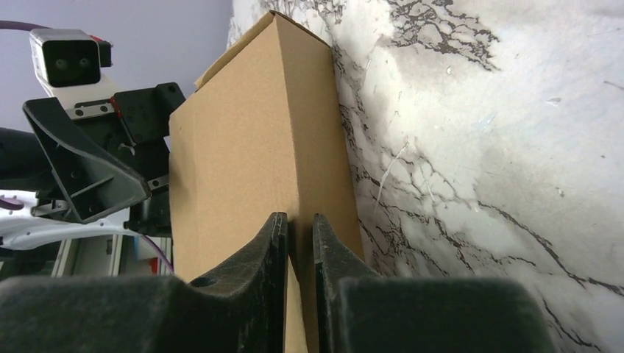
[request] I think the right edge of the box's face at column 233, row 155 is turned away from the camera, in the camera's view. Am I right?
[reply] nope
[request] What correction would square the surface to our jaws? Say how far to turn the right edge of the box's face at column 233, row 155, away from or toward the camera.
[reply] turn it away from the camera by 45°
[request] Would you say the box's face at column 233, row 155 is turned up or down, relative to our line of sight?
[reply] up
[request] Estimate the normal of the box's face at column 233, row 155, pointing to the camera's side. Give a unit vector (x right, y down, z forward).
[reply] (-0.72, -0.08, -0.69)
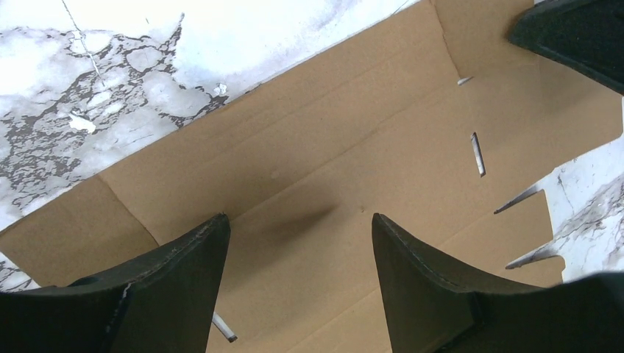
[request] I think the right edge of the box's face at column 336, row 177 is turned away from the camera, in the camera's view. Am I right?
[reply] yep
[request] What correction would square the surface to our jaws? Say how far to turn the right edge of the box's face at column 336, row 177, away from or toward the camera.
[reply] turn it toward the camera by 18°
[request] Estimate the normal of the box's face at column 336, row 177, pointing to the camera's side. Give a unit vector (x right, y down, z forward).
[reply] (0.31, 0.26, -0.91)
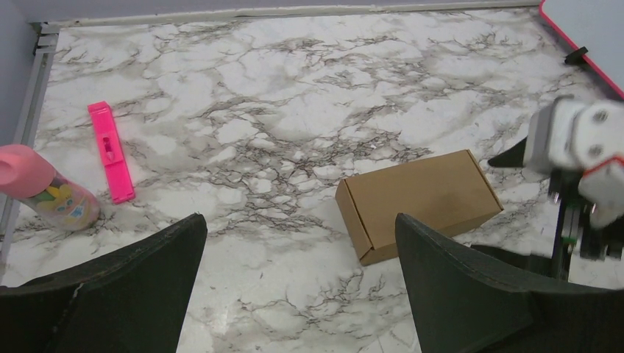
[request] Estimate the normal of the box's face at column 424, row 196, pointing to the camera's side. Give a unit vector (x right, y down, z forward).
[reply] (0.10, -0.44, -0.89)
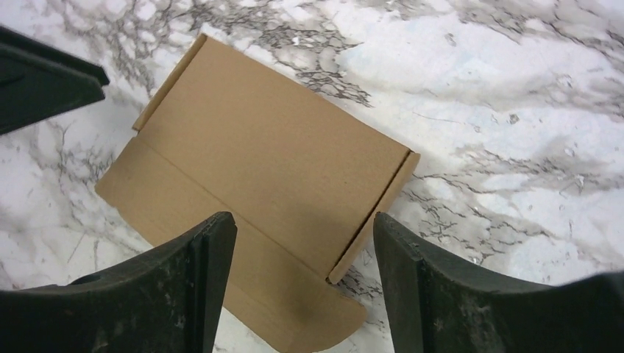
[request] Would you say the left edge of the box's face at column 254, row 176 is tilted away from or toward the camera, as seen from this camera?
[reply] away from the camera
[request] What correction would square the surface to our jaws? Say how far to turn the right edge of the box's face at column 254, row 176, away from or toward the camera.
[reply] turn it away from the camera by 11°
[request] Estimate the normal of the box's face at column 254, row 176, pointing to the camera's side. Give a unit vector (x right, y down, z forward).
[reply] (-0.21, -0.21, -0.95)
